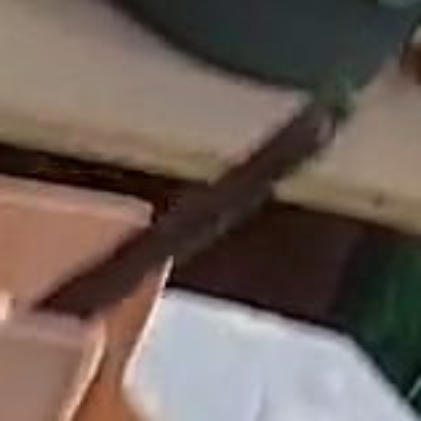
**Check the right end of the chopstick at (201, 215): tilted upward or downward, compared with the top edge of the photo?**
Upward.

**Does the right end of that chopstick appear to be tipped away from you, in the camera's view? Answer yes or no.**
No.

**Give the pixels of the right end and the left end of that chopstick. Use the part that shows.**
(357, 102) and (43, 328)

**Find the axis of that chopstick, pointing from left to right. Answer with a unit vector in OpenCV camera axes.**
x=0.80, y=-0.56, z=-0.21

